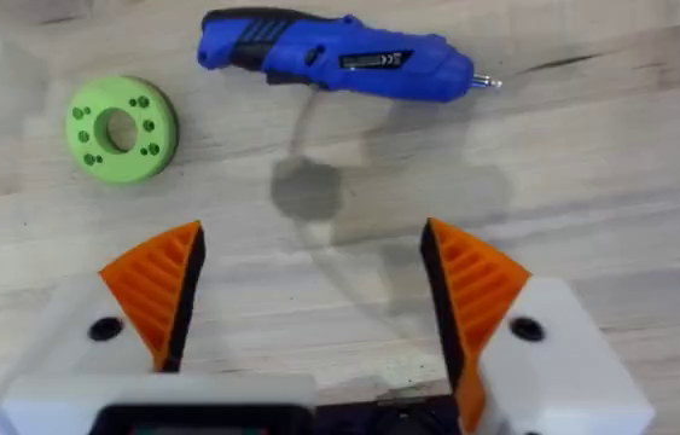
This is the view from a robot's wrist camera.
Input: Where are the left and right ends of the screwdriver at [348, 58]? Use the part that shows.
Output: [198, 32] and [501, 86]
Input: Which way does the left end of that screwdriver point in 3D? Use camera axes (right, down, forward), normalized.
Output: x=-0.98, y=-0.21, z=0.03
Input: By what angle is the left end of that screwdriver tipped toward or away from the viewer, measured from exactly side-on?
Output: 5° away
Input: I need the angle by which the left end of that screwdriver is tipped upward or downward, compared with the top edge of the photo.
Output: 10° up
